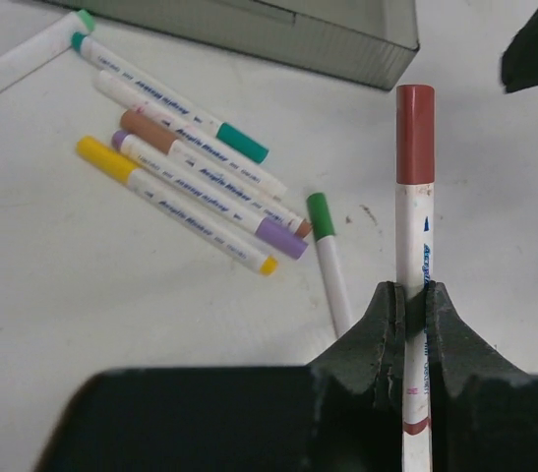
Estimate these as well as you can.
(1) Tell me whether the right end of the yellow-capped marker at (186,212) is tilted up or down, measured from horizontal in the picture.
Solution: Down
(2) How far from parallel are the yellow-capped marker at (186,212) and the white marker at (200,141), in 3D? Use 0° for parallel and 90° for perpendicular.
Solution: 3 deg
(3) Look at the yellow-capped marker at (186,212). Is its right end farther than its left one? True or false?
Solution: False
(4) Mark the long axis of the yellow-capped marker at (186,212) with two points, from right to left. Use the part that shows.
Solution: (274,270) and (78,141)
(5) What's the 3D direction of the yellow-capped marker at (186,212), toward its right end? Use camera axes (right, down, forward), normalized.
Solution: [0.81, 0.57, -0.11]
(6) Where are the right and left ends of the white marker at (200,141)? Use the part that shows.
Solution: (284,194) and (96,76)
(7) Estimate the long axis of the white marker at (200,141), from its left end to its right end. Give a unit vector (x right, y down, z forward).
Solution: [0.84, 0.53, -0.09]
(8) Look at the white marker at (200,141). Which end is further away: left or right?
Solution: Left
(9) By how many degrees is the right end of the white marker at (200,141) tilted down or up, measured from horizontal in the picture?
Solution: Down by 32 deg
